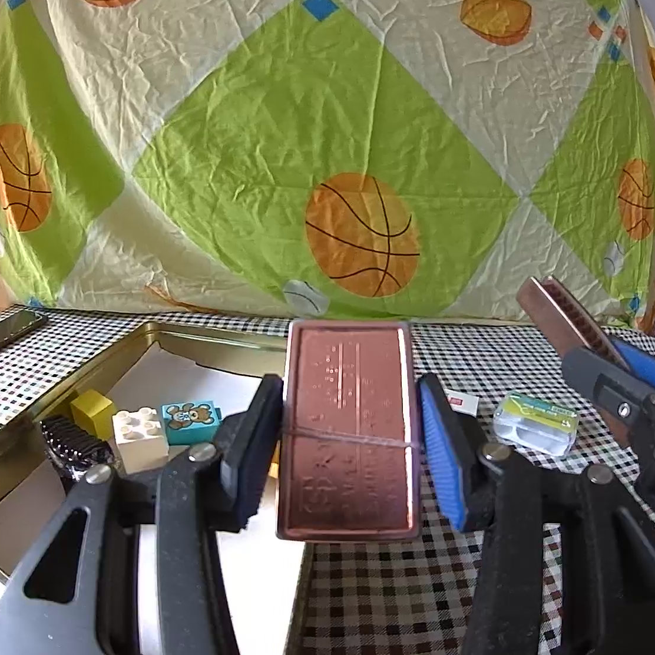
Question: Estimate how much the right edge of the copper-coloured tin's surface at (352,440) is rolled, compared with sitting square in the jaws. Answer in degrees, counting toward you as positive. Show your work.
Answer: Normal (right, down, forward): x=-0.06, y=-0.52, z=-0.85
Line between the fingertips: x=1.00, y=0.01, z=-0.04
Result: 2

